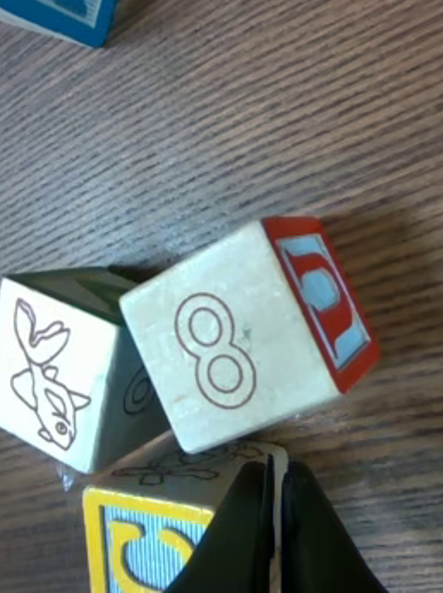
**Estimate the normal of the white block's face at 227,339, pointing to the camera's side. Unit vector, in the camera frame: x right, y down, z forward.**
x=-0.47, y=0.13, z=-0.88

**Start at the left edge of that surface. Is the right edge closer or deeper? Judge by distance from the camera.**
Closer.

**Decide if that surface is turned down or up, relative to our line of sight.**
Down.

